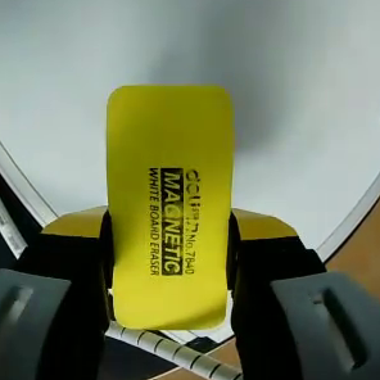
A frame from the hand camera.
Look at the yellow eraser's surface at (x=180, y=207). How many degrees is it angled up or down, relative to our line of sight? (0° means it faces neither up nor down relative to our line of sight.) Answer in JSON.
{"direction": "down", "degrees": 13}
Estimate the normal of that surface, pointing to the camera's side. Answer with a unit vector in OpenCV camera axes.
x=0.08, y=0.16, z=-0.98
